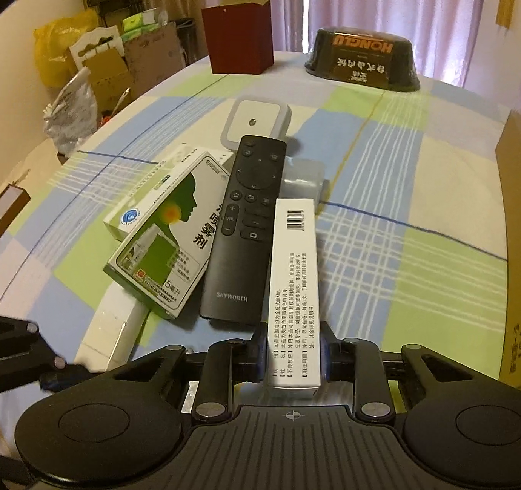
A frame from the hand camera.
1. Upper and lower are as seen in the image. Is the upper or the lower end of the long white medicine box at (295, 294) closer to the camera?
the lower end
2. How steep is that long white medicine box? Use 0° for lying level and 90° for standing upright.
4 degrees
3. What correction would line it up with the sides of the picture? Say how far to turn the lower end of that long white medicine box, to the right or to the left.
turn it to the right by 1 degree
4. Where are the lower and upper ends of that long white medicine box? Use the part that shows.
(293, 390) and (296, 197)
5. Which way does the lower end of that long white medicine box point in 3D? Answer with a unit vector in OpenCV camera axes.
x=-0.09, y=0.76, z=-0.65
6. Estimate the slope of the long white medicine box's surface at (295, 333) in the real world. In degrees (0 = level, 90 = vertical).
4 degrees
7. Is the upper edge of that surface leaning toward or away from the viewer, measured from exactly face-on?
away from the viewer
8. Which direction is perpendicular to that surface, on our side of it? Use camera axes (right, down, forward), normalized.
x=-0.10, y=-0.66, z=-0.75
